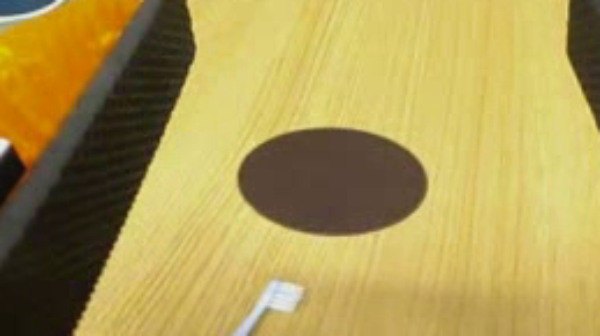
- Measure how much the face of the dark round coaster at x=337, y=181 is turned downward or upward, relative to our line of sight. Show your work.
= Normal (right, down, forward): x=0.00, y=-0.62, z=-0.79
Result: Upward by 37°
